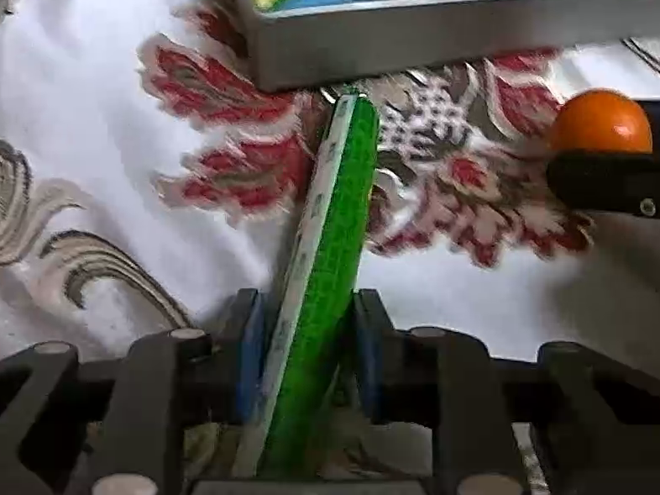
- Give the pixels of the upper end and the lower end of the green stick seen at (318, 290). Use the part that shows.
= (359, 94) and (274, 485)
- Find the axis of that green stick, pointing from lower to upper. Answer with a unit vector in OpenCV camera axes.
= (0.17, -0.78, 0.60)
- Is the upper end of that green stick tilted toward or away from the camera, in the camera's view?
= away
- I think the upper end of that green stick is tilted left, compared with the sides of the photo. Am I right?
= nope
